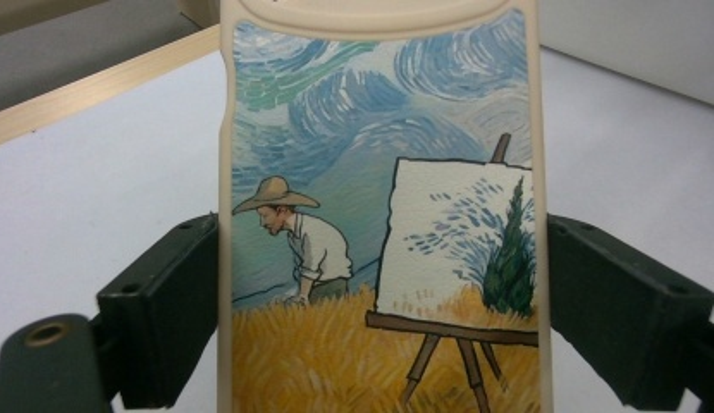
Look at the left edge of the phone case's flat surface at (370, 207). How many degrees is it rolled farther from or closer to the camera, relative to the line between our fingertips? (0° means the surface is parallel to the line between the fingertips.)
Farther by 1°

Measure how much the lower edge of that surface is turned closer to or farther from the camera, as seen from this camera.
Closer by 5°

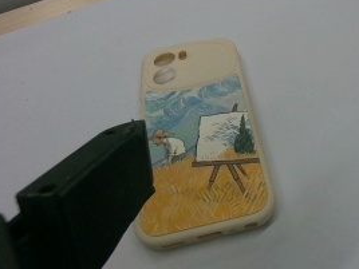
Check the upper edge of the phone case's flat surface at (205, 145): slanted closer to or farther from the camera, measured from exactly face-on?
Farther

